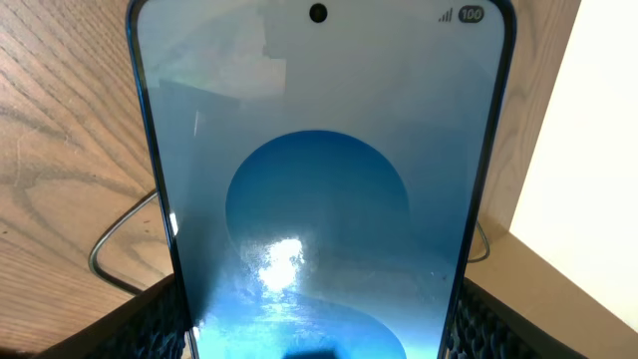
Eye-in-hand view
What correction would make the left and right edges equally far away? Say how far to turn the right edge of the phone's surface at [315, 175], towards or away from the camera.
Turn it away from the camera by 2°.
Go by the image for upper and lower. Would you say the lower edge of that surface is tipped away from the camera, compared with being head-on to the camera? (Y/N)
Y
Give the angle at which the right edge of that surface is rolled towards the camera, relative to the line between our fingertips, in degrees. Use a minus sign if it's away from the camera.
1
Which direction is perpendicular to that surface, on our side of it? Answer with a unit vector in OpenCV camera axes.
x=-0.02, y=0.35, z=-0.94
